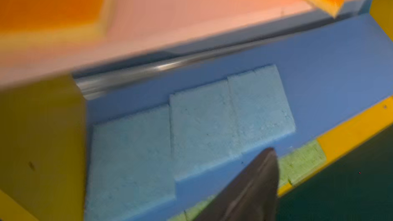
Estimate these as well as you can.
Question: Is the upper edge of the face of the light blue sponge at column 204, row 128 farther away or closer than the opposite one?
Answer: Farther away.

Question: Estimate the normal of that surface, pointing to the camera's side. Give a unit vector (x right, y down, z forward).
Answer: [-0.17, -0.53, -0.83]

